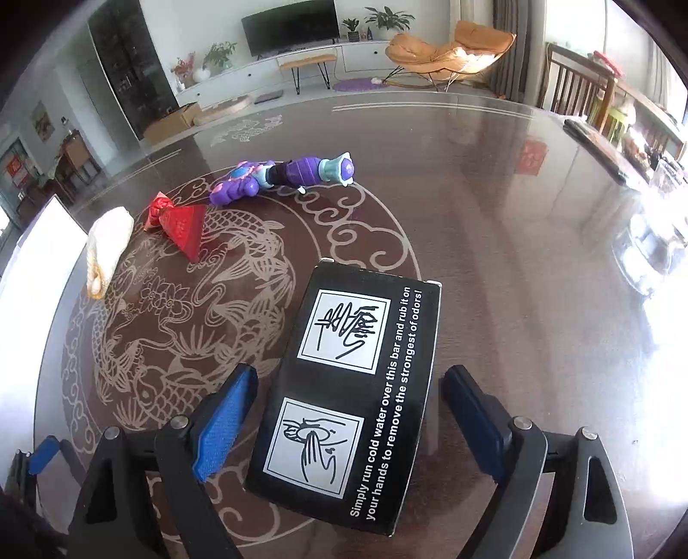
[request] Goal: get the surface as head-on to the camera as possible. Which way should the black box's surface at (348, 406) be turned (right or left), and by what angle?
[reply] turn it right by 7°
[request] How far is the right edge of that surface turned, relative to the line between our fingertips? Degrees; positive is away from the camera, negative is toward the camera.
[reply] -7
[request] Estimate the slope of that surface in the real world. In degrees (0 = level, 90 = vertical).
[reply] 1°
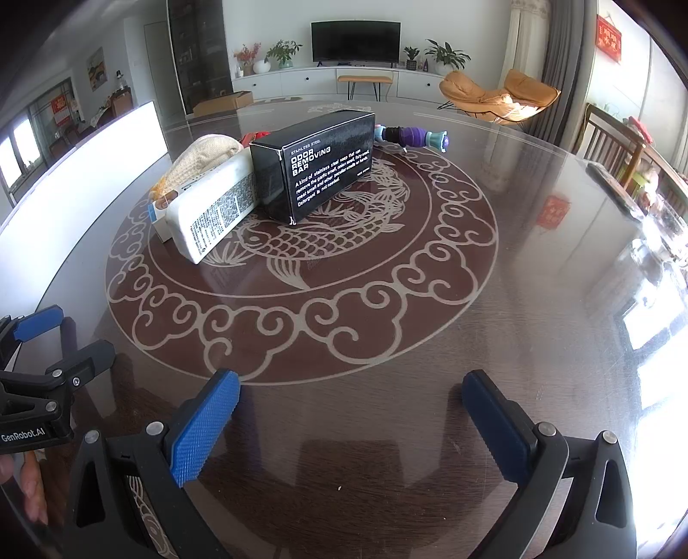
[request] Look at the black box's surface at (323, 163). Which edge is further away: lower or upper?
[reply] lower
